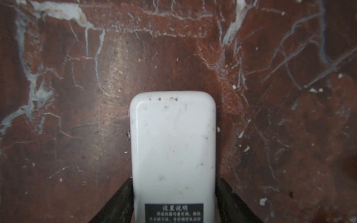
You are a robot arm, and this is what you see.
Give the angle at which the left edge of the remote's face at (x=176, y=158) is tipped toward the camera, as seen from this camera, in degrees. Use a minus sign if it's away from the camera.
1
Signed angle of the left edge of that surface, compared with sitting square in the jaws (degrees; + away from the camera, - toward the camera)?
0
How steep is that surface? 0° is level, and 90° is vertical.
2 degrees
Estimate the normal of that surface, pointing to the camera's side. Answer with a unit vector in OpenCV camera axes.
x=0.04, y=0.06, z=-1.00
